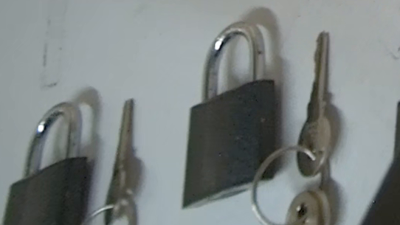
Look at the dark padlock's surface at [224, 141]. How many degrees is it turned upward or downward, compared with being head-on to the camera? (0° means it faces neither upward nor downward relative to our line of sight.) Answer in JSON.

{"direction": "up", "degrees": 5}

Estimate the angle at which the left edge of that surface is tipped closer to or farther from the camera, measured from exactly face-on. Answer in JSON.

{"direction": "farther", "degrees": 48}

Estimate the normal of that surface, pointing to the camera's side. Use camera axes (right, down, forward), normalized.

x=-0.77, y=-0.11, z=-0.63

